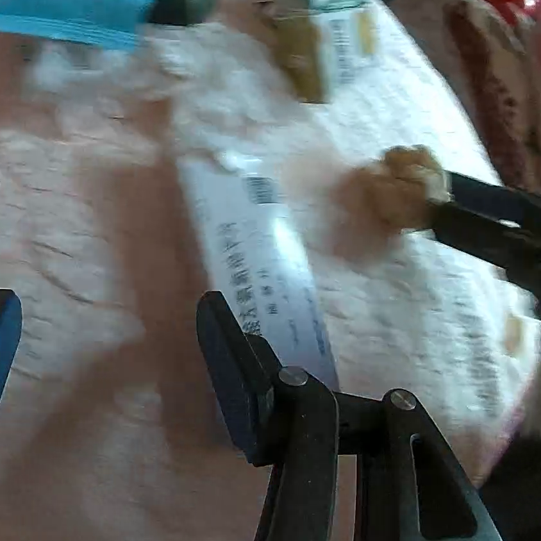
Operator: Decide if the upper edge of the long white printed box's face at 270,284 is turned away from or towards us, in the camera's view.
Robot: Away from us
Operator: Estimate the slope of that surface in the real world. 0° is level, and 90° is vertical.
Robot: 3°
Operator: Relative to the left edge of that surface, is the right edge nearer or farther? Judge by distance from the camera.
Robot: Farther
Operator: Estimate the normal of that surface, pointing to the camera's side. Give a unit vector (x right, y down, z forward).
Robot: (0.50, -0.33, -0.80)
